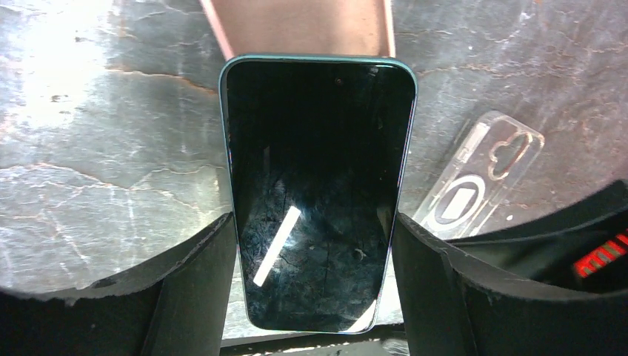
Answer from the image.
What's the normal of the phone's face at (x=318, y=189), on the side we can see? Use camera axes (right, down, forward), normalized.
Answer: [-0.01, 0.42, -0.91]
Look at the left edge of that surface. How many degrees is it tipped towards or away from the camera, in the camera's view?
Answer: 0°.
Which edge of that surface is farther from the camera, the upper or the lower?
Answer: The lower edge.
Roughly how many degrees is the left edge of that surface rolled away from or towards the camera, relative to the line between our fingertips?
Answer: 0°.
